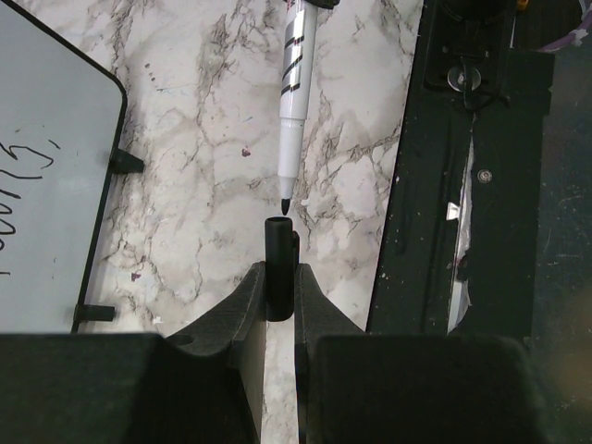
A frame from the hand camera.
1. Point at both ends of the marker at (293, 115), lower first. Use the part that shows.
(284, 215) and (303, 0)
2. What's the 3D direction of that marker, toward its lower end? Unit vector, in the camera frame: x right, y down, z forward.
(-0.09, 0.95, 0.29)
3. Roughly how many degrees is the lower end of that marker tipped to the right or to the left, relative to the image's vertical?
5 deg to the left
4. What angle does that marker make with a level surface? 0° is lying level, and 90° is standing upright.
32 deg
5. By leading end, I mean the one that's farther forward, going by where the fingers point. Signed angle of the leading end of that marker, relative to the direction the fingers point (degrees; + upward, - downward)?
58
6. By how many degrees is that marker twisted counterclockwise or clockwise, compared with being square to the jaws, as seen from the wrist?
6 deg clockwise
